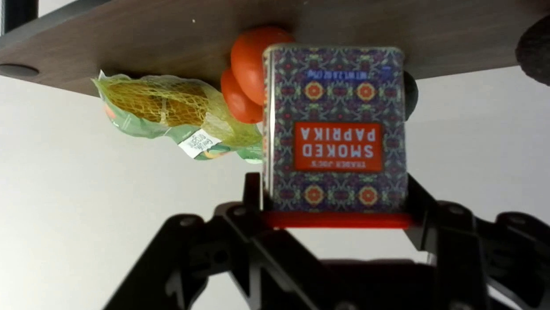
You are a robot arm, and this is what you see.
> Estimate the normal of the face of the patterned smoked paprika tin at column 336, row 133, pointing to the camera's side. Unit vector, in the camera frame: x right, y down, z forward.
x=0.03, y=-0.12, z=-0.99
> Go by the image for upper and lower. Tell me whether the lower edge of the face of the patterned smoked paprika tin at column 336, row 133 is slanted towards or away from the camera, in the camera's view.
Towards.
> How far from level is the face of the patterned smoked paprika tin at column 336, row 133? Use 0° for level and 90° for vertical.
89°.
